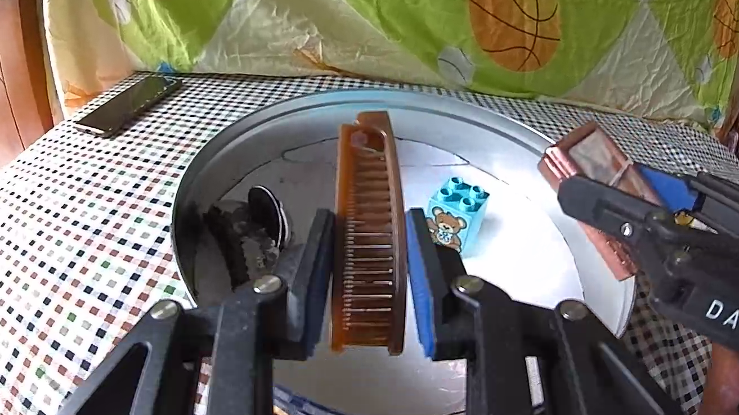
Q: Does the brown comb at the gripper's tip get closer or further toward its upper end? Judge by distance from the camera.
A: further
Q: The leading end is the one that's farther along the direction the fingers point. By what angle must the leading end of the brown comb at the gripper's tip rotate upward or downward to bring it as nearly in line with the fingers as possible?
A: turn it down by 37°
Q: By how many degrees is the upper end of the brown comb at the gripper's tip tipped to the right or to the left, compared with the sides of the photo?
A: right by 1°
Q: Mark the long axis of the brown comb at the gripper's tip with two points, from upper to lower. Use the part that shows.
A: (371,111) and (366,354)
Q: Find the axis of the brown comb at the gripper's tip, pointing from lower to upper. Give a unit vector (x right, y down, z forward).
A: [0.02, -0.91, 0.42]
